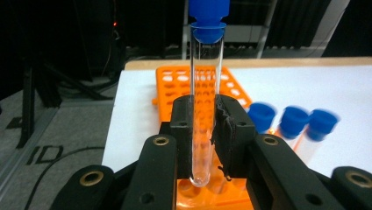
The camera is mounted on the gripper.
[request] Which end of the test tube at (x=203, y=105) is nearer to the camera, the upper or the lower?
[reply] Upper.
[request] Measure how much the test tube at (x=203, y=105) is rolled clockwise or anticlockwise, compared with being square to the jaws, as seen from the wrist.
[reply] 0 degrees.
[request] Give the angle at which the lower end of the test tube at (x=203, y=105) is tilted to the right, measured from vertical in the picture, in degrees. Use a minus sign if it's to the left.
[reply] -2
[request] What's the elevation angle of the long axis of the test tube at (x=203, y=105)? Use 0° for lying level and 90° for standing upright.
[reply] 76 degrees.
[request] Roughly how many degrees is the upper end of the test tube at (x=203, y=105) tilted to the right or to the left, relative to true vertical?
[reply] Left by 5 degrees.
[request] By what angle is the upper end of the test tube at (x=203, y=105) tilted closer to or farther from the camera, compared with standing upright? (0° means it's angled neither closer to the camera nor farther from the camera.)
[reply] Farther by 13 degrees.
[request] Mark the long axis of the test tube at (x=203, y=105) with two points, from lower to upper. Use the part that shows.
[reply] (x=200, y=187) and (x=207, y=23)
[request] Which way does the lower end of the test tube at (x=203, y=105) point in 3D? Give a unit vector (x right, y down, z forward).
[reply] x=0.00, y=0.92, z=0.40
